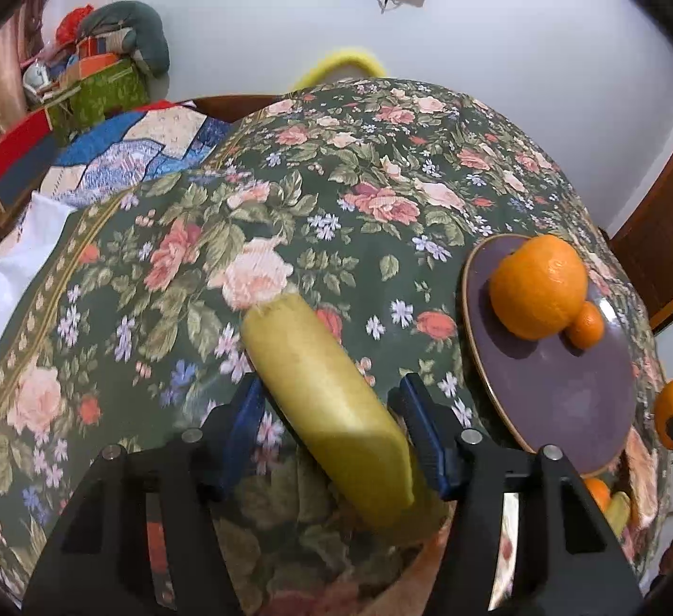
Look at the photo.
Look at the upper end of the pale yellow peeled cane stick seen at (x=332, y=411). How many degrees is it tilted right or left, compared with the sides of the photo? 32° left
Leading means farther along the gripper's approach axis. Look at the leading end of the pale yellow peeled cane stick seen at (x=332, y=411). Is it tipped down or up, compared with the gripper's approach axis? Up
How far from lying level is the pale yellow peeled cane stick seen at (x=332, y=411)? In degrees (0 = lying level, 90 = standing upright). 3°
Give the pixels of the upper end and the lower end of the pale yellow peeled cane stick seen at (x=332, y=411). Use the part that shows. (x=266, y=299) and (x=404, y=517)
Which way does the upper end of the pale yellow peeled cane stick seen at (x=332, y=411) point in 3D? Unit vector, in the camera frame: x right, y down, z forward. [-0.53, -0.79, 0.31]
